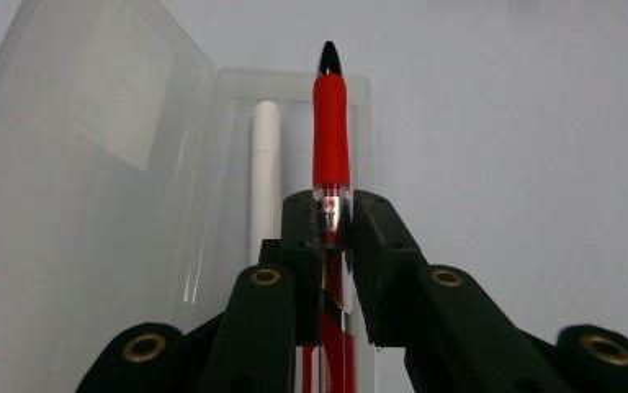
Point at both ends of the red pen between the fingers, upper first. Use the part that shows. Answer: 327,41 and 338,391
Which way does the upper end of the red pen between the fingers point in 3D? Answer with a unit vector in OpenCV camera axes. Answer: [-0.02, -0.97, 0.24]
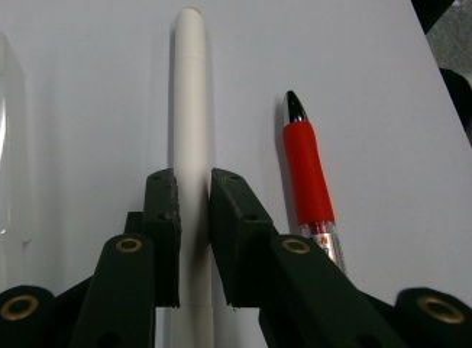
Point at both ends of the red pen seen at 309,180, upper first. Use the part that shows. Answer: 287,92 and 332,274
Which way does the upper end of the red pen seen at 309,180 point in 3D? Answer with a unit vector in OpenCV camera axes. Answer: [-0.14, -0.93, 0.34]
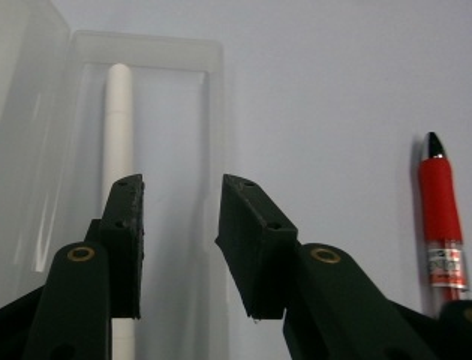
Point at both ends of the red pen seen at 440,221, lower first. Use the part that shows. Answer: 449,316 and 432,132
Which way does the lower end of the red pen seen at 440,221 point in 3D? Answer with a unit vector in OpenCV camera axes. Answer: [-0.14, 0.90, -0.41]
